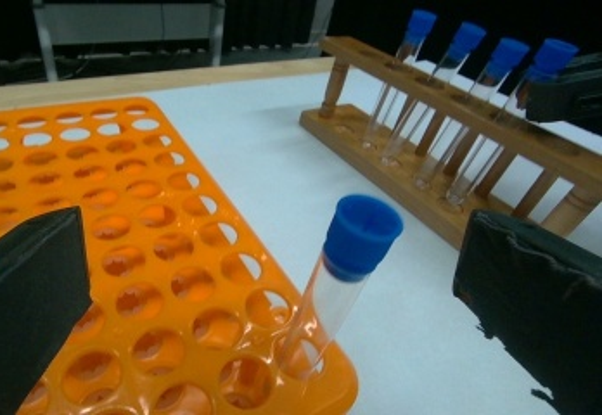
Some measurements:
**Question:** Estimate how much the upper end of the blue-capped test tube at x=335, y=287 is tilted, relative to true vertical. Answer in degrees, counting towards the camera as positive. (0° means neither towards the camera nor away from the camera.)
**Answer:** -2

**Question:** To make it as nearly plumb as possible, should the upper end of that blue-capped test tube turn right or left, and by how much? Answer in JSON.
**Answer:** {"turn": "left", "degrees": 1}

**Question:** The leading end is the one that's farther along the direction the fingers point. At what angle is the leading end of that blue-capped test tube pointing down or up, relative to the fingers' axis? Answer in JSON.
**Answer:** {"direction": "down", "degrees": 68}

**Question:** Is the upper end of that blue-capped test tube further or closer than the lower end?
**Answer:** Closer.

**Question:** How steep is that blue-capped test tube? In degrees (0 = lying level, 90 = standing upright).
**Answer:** 88 deg.

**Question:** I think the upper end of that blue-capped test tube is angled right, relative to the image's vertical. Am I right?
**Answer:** Yes.

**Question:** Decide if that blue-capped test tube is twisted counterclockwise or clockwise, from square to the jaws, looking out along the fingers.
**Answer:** Clockwise.

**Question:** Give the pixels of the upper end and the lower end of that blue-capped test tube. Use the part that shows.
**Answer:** x=379, y=200 and x=290, y=376

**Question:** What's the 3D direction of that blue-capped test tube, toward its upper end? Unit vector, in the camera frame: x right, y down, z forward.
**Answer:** [0.25, -0.76, -0.59]

